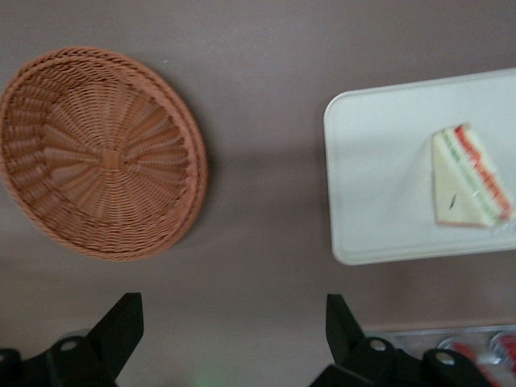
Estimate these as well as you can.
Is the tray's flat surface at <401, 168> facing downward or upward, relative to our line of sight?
downward
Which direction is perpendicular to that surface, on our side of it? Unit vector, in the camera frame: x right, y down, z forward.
x=-0.04, y=0.31, z=-0.95
